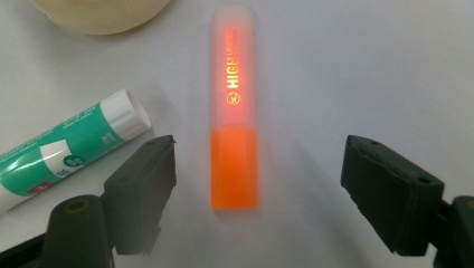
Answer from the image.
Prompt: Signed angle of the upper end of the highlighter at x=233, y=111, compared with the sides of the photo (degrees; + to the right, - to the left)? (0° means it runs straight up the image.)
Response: -1

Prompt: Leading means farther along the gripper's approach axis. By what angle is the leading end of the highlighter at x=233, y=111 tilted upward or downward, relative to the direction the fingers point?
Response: upward by 57 degrees

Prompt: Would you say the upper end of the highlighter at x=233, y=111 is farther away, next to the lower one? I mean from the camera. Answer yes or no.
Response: yes

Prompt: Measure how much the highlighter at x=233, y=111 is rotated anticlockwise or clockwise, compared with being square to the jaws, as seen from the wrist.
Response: anticlockwise by 1 degree

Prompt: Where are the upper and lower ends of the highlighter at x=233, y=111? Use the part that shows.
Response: x=232, y=6 and x=234, y=209

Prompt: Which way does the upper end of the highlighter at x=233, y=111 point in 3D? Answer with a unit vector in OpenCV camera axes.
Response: [-0.01, -0.97, 0.26]

